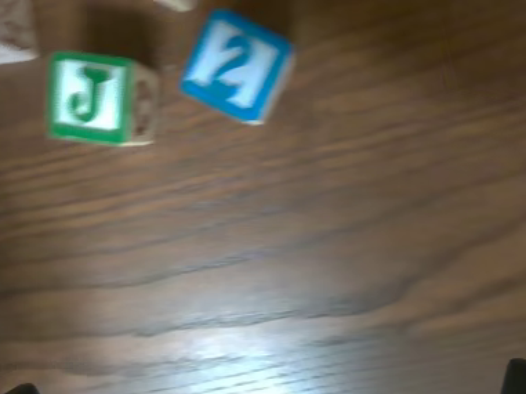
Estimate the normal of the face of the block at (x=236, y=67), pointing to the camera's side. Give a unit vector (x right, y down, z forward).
[-0.08, 0.14, -0.99]
